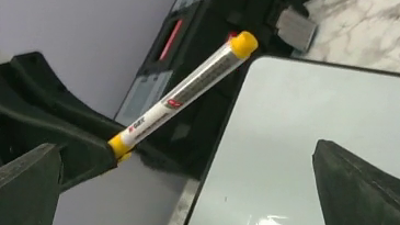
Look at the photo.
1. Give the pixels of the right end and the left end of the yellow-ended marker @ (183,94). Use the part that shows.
(254,37) and (112,151)
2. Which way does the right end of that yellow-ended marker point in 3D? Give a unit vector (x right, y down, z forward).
(0.63, -0.46, -0.62)
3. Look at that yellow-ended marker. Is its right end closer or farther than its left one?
Closer
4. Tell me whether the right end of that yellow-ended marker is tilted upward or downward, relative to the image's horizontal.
Up
